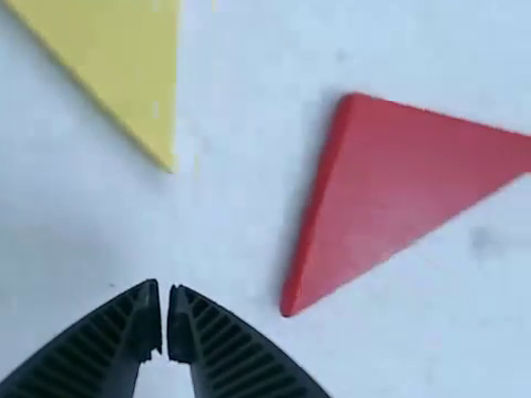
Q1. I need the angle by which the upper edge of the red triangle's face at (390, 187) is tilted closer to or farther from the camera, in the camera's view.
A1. 5 degrees closer

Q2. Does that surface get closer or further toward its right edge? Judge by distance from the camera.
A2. Further

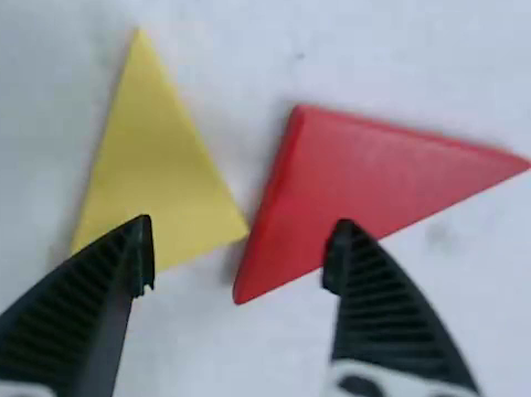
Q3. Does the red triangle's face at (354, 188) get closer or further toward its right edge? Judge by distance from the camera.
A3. Further

